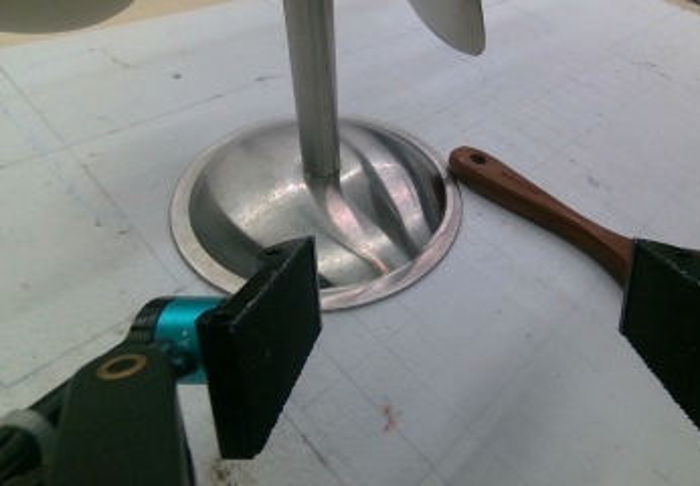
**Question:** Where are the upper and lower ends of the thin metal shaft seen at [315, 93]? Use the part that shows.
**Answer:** [307, 0] and [321, 176]

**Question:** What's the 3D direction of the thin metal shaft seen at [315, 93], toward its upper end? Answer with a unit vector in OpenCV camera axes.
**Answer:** (-0.02, -0.68, -0.73)

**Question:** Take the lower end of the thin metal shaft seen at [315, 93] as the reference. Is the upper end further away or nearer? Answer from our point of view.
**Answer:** nearer

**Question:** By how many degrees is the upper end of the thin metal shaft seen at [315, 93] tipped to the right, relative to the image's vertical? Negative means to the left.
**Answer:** -4

